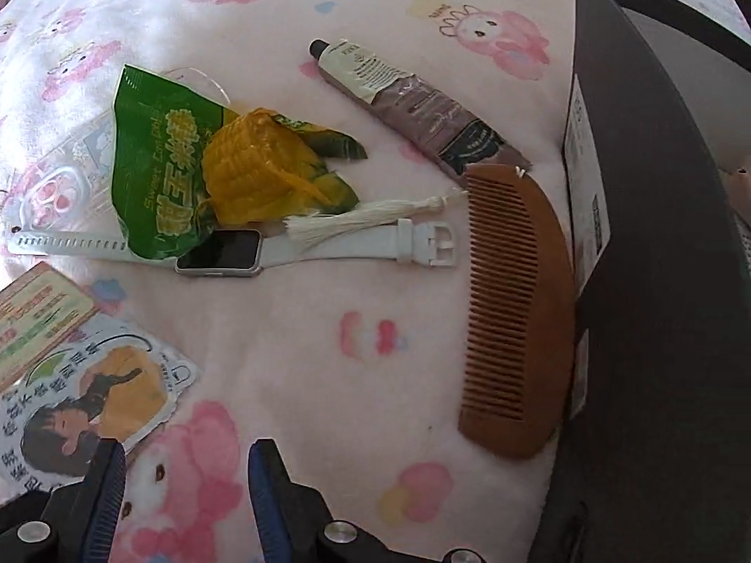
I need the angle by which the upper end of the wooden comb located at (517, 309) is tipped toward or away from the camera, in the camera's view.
Away by 25°.
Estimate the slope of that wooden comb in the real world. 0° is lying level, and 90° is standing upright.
2°.
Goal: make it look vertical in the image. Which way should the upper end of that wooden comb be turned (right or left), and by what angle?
0°.
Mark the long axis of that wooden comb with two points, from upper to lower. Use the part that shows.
(504, 162) and (505, 457)
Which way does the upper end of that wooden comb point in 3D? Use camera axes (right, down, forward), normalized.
[0.11, -0.90, 0.41]
